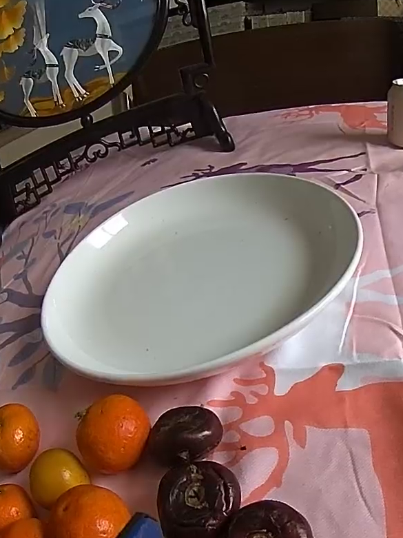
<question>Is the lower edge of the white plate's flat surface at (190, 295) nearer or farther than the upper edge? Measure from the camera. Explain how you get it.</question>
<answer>Normal (right, down, forward): (-0.25, -0.79, -0.55)
Result: Nearer.</answer>
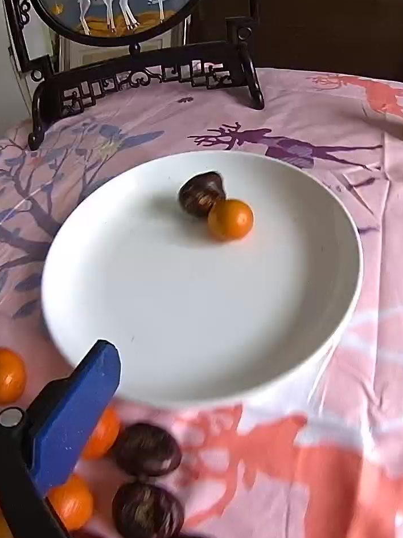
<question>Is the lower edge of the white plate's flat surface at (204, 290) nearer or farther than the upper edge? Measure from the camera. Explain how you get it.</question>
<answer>Normal (right, down, forward): (-0.15, -0.62, -0.77)
Result: Nearer.</answer>
